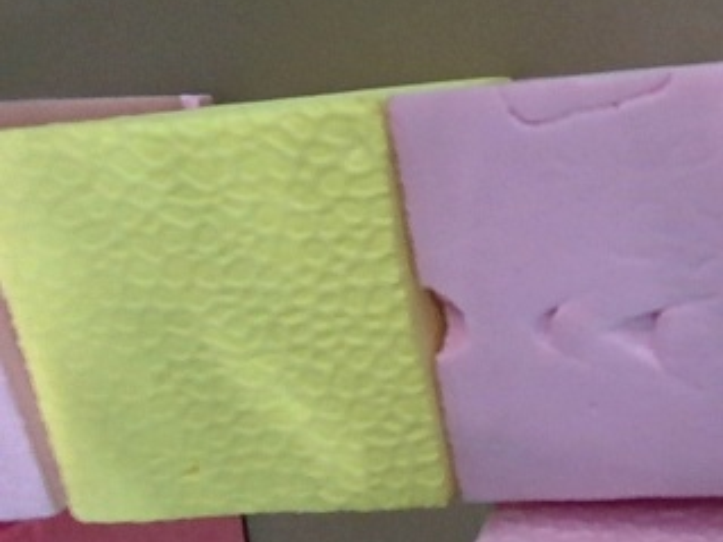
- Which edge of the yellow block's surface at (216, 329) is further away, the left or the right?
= Left
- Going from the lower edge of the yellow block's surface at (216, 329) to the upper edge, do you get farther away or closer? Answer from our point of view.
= Closer
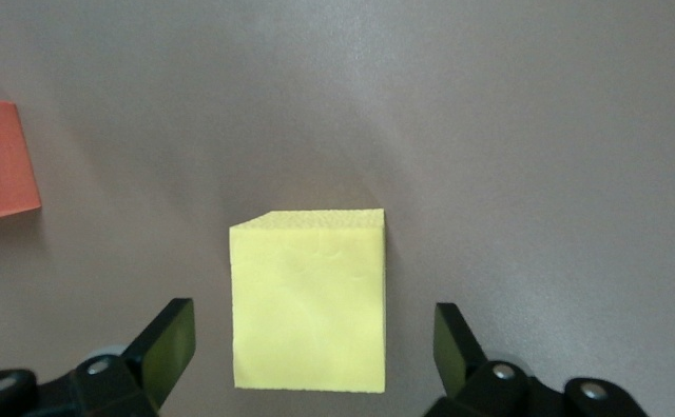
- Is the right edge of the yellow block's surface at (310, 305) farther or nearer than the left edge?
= Nearer
